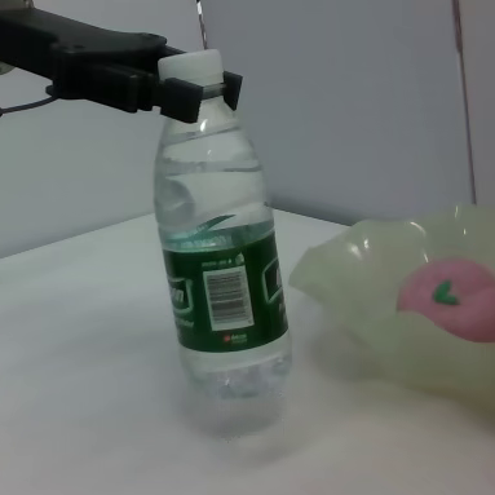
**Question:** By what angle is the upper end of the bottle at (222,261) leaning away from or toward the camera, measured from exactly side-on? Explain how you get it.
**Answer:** Ends: upper (196,99); lower (250,430)
Axis, lower to upper (right, down, forward): (-0.15, -0.97, -0.19)
Result: Toward by 12°

